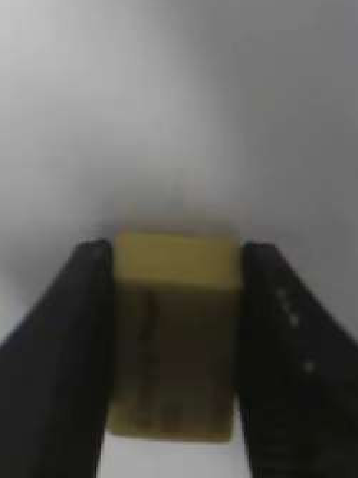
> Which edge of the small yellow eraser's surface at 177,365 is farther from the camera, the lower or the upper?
The lower edge
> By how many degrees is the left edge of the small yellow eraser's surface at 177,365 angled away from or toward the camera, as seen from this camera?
2 degrees away from the camera
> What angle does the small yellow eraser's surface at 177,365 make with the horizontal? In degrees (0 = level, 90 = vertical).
4 degrees
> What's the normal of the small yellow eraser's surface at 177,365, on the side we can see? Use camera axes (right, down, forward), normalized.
x=-0.03, y=0.50, z=-0.86
